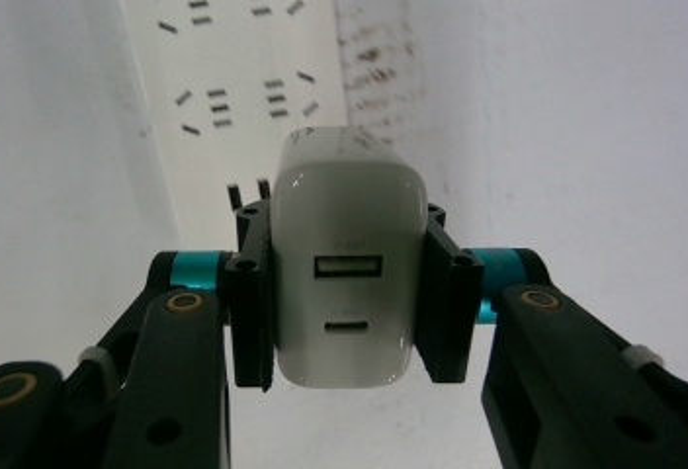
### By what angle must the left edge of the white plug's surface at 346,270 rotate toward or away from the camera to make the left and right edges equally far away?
turn it away from the camera by 7 degrees

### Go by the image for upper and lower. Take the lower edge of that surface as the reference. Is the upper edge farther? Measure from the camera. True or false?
false

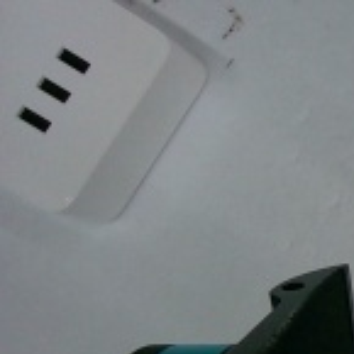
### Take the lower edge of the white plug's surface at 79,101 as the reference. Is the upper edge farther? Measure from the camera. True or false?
true

